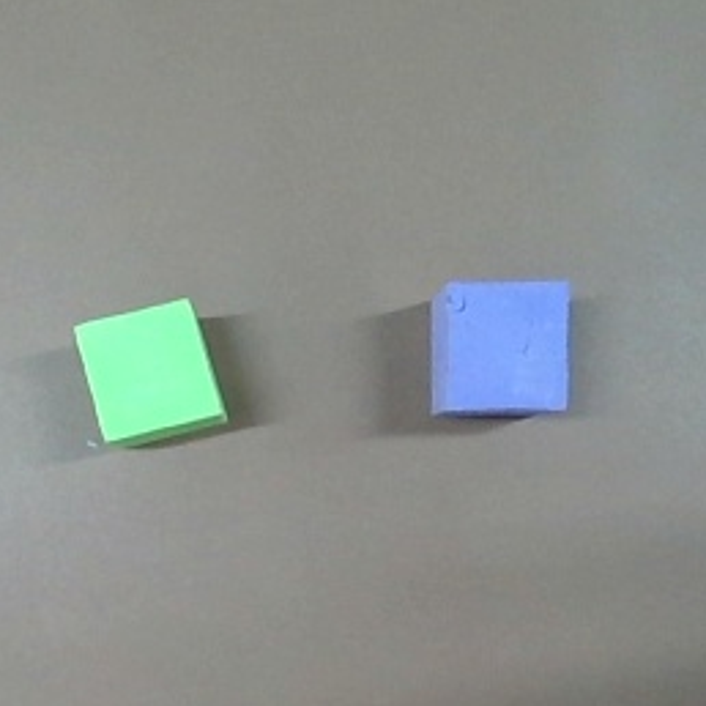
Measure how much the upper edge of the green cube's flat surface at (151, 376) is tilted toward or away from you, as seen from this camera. 6 degrees away from me
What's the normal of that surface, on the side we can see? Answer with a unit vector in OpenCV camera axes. (0.11, -0.13, -0.99)
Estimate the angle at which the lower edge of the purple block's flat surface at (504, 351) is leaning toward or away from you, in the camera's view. 6 degrees toward me
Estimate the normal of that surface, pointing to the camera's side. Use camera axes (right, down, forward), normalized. (0.06, -0.11, -0.99)
